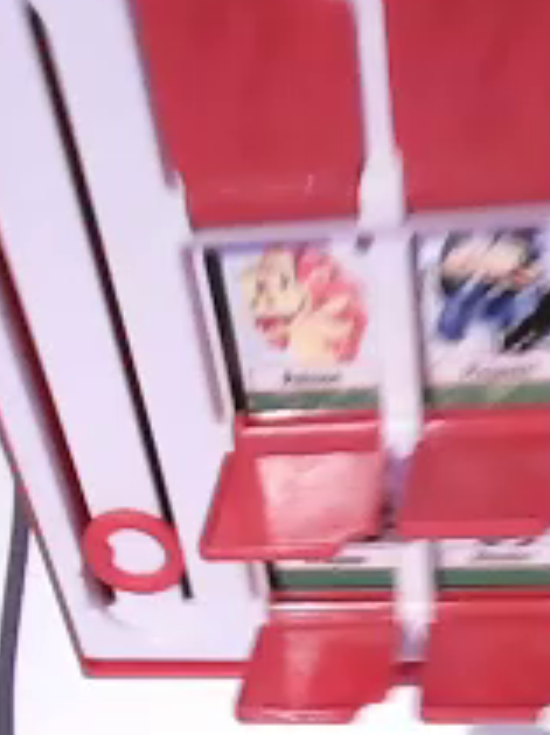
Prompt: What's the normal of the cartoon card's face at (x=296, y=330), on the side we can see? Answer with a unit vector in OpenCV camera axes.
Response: [-0.20, 0.53, -0.82]

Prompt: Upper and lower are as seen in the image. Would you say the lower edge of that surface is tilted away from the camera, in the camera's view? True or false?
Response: true

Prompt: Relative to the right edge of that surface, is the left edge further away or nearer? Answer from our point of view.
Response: further away

